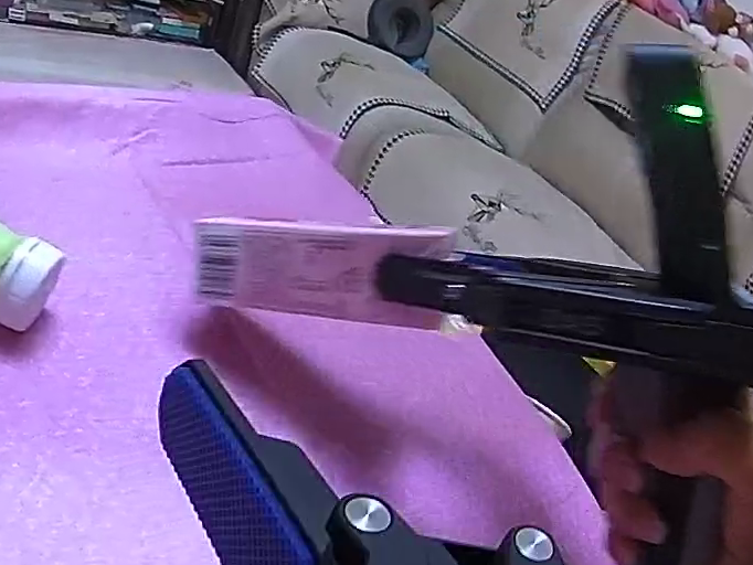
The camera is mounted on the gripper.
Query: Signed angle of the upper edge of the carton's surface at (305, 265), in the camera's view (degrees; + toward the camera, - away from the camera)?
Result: 19
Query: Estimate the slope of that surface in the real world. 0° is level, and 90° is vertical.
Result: 85°
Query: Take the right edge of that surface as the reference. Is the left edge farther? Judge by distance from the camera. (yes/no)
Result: Yes
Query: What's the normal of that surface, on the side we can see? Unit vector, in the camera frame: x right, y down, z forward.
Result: (-0.16, 0.34, -0.92)
